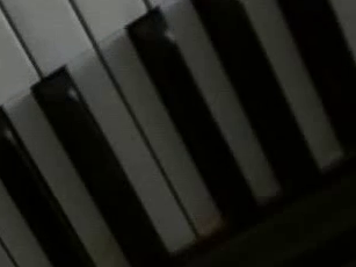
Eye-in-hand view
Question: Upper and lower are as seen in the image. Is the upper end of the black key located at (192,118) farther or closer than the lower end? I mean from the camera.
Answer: closer

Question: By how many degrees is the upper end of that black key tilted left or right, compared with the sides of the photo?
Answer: 27° left

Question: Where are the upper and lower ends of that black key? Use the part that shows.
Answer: (140,15) and (245,221)

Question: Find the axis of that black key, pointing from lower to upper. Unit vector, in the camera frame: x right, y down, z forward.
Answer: [-0.42, -0.82, -0.38]

